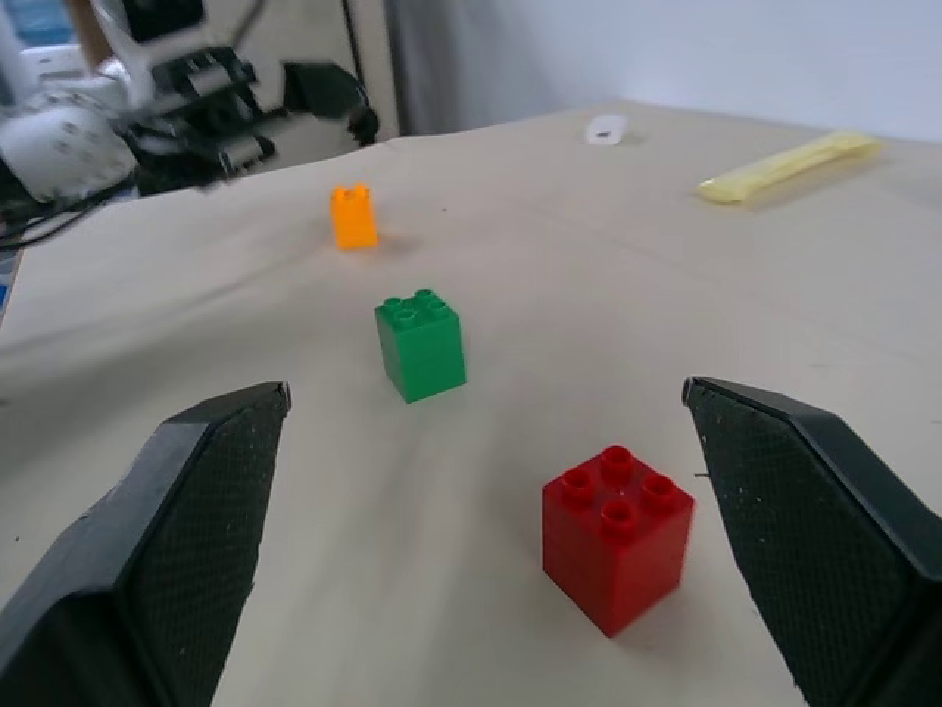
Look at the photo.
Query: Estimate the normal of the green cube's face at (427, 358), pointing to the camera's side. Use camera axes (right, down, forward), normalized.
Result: x=0.42, y=0.43, z=-0.80
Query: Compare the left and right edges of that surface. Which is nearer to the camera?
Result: left
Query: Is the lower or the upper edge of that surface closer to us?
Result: upper
